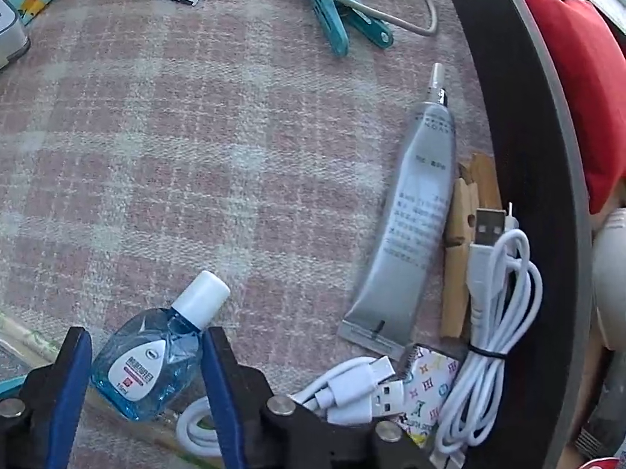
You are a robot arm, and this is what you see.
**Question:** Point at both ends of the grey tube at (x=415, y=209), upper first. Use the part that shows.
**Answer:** (x=438, y=63) and (x=366, y=348)

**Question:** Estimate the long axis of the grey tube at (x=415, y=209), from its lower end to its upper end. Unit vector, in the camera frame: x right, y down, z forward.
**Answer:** [0.35, -0.92, 0.16]

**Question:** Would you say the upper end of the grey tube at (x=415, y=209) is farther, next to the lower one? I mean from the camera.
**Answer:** Yes

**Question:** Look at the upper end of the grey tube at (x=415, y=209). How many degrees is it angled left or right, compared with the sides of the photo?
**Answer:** 14° right

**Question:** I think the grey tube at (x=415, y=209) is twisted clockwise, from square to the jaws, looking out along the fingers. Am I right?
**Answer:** Yes

